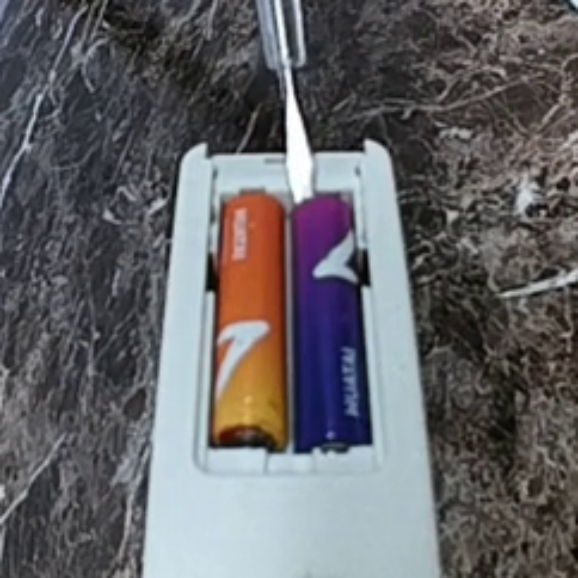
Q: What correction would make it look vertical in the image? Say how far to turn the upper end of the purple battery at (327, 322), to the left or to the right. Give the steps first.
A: Ends: upper (320, 196); lower (333, 448)
Result: turn it 3 deg right
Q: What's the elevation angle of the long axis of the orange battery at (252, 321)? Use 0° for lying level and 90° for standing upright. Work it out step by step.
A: Ends: upper (258, 194); lower (246, 449)
Axis, lower to upper (right, down, forward): (0.01, -0.77, 0.64)
Up: (-0.63, -0.38, -0.68)
Result: 9 deg
